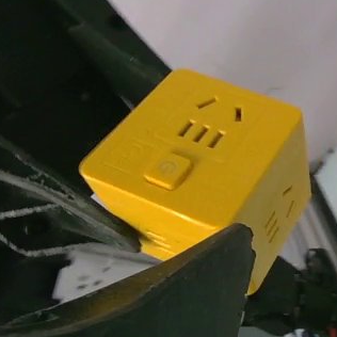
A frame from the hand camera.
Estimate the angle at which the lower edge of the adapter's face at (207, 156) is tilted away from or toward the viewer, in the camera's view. toward by 37 degrees
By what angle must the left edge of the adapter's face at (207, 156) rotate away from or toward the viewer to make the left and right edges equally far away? turn it toward the viewer by 16 degrees
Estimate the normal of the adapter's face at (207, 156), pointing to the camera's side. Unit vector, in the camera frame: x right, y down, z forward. x=-0.28, y=-0.56, z=-0.78
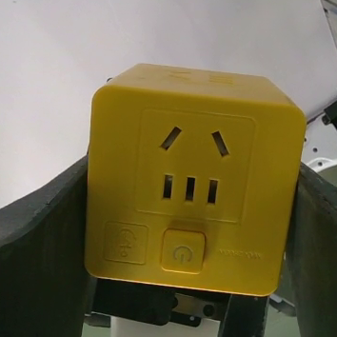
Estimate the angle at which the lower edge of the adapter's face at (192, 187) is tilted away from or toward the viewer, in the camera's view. away by 22 degrees
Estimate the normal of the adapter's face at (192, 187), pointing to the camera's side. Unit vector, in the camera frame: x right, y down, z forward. x=-0.09, y=0.33, z=-0.94
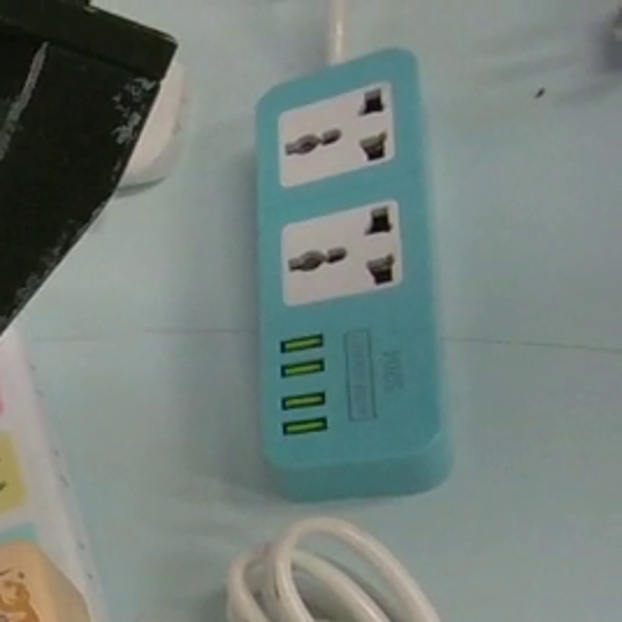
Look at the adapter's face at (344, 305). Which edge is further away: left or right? left
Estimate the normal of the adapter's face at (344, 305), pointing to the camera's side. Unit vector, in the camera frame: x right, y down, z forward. x=-0.17, y=-0.49, z=-0.85
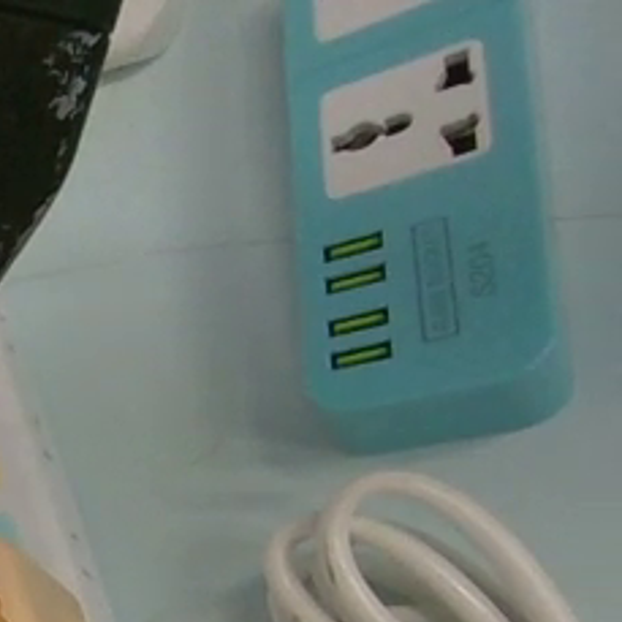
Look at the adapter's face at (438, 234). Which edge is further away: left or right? left
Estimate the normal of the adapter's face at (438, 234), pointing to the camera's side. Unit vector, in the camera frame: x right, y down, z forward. x=-0.24, y=-0.43, z=-0.87
